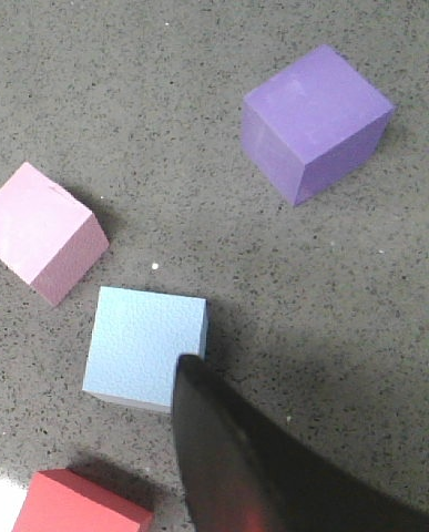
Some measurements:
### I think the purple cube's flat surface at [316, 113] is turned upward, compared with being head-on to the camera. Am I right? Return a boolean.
true

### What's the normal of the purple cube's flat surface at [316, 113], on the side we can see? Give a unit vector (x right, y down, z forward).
(-0.01, -0.31, -0.95)

